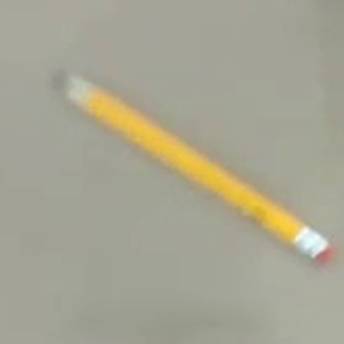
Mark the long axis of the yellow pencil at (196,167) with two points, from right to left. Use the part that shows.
(331,257) and (59,80)
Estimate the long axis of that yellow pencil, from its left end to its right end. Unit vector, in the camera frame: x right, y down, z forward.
[0.82, 0.54, -0.20]
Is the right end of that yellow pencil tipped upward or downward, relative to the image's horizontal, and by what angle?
33° downward.
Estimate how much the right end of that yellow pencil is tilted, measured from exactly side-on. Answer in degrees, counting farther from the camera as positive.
-10
